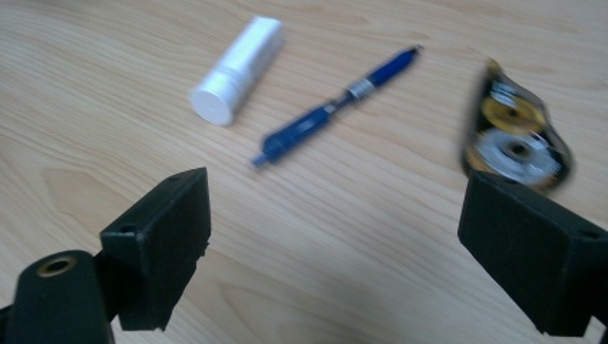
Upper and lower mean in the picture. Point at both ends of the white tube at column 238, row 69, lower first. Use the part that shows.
column 204, row 120 and column 274, row 17
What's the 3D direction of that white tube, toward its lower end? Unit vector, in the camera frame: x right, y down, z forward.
x=-0.29, y=0.78, z=-0.55
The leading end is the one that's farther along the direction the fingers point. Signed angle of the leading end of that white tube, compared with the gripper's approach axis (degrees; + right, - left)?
21
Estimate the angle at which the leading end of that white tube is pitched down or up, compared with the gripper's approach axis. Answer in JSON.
{"direction": "up", "degrees": 37}
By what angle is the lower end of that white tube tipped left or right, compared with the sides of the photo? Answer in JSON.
{"direction": "left", "degrees": 34}
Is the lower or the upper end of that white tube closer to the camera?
Lower
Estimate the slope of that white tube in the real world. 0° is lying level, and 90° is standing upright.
1 degree
